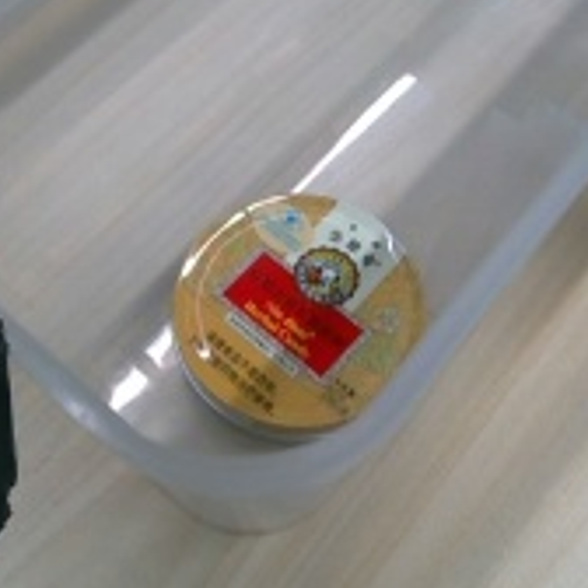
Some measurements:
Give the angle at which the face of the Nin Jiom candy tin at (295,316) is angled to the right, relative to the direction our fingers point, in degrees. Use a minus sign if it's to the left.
-1
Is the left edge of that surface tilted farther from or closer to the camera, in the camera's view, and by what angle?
closer to the camera by 3 degrees
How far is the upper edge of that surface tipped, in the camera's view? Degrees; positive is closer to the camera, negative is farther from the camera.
-21
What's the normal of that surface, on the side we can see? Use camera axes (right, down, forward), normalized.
[0.04, -0.39, -0.92]
